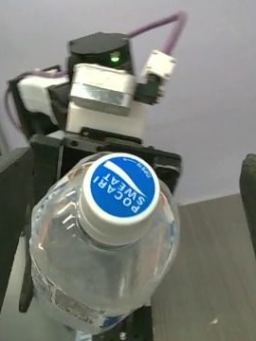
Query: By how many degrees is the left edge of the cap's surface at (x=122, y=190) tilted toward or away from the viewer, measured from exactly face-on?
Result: 3° toward
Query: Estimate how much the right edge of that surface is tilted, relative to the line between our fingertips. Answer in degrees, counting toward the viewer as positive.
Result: -6
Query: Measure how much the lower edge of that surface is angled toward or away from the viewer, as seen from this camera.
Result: 15° toward
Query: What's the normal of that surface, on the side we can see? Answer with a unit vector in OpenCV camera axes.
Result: x=0.07, y=-0.30, z=-0.95
